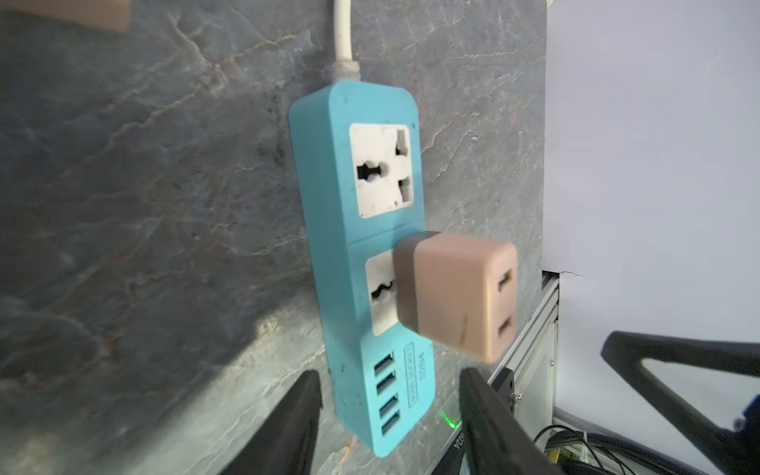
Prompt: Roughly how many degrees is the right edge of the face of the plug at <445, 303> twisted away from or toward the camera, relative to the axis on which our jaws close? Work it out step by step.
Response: Normal (right, down, forward): (-0.73, 0.21, -0.65)
Line between the fingertips: (1.00, 0.00, -0.01)
Result: 46° toward the camera

